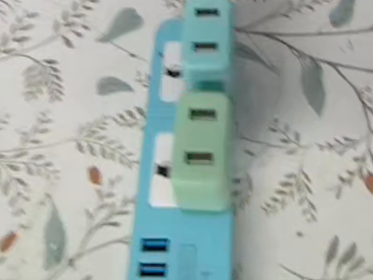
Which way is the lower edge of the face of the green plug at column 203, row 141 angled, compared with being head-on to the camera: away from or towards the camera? towards the camera
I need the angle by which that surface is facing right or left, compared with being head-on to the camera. 4° left
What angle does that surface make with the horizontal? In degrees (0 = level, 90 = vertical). 0°
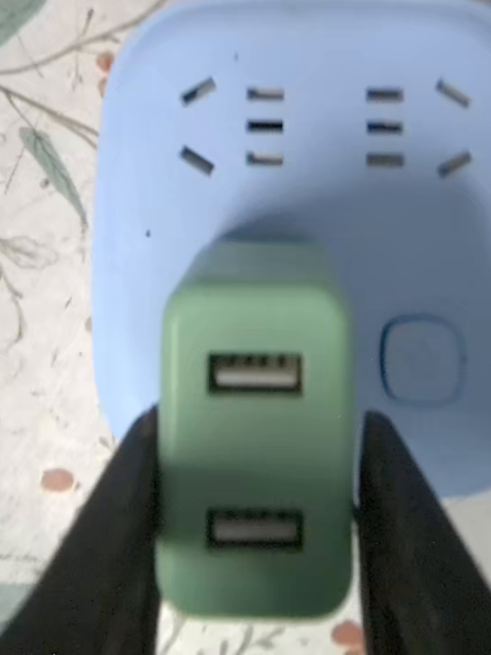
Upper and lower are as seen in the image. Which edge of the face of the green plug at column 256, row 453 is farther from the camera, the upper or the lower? the lower edge
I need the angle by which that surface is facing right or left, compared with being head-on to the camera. 1° left
